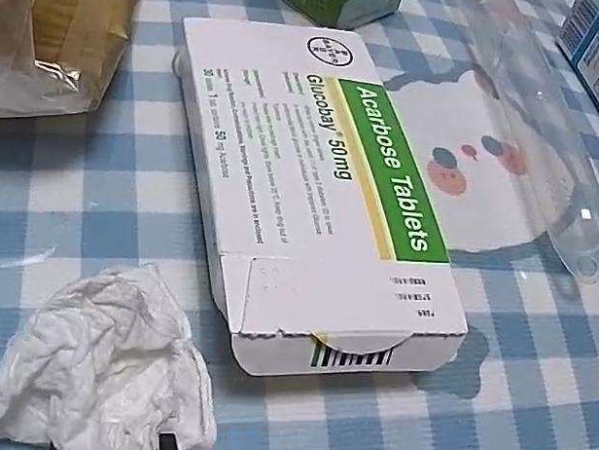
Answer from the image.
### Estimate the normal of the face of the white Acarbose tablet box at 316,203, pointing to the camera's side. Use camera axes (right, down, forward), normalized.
x=0.29, y=-0.58, z=-0.76

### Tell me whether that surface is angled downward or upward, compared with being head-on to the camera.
Upward

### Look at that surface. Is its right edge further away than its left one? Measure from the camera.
Yes

